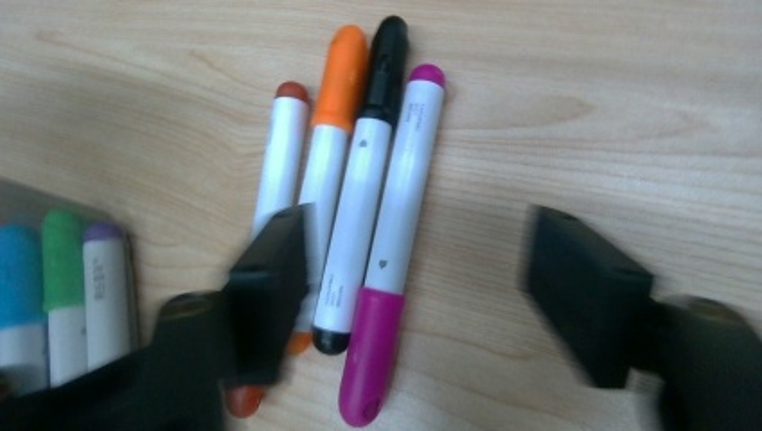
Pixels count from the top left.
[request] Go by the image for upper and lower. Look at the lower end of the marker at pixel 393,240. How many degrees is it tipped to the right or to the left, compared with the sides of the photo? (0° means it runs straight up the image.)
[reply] Left by 12°.
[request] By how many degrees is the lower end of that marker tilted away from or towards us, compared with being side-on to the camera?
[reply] Towards by 6°.
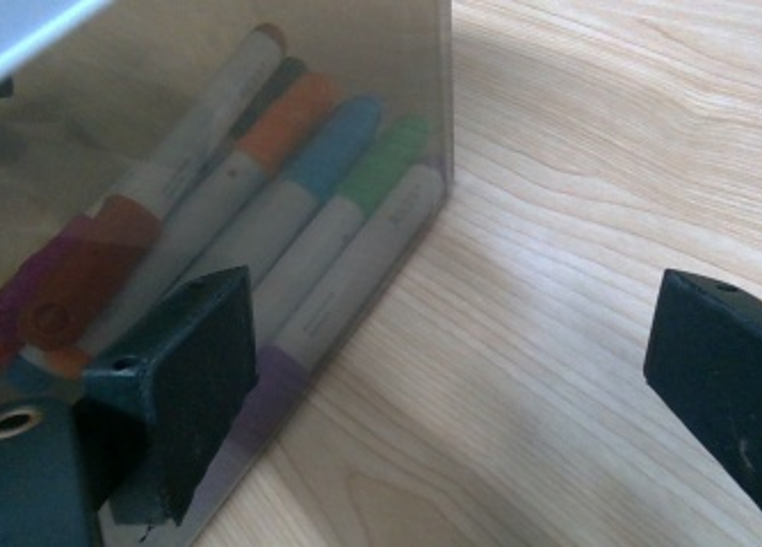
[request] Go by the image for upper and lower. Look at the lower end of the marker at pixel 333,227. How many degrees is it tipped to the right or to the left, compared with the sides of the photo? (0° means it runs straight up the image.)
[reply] Left by 39°.
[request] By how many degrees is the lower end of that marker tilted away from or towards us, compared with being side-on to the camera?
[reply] Towards by 17°.
